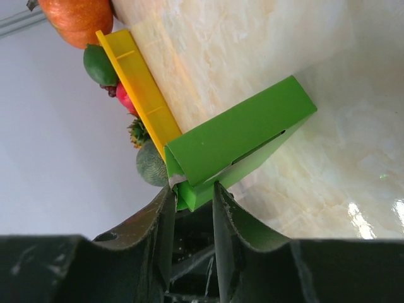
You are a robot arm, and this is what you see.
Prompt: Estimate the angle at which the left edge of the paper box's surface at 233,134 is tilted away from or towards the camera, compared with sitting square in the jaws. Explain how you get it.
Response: Normal (right, down, forward): [0.07, -0.25, -0.97]
Line between the fingertips: [1.00, 0.01, 0.01]
Result: Towards by 3°

